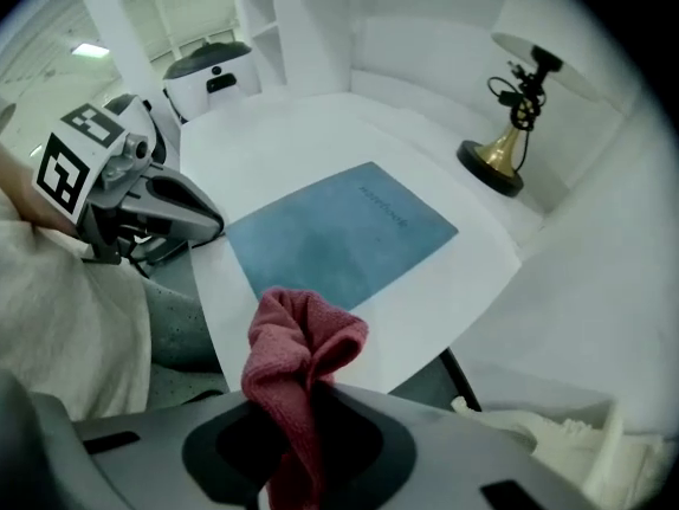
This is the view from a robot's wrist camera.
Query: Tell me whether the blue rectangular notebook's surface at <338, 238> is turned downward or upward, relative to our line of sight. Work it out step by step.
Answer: Normal (right, down, forward): (0.06, -0.55, -0.83)
Result: up
